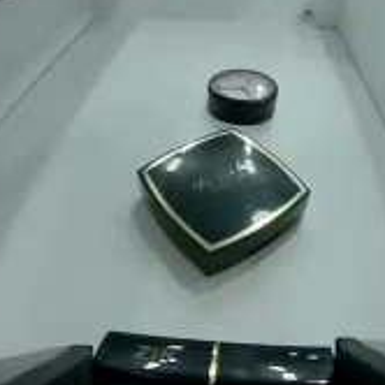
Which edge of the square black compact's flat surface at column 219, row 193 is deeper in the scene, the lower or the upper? the upper edge
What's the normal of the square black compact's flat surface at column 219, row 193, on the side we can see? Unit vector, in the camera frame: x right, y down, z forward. [-0.03, -0.66, -0.75]
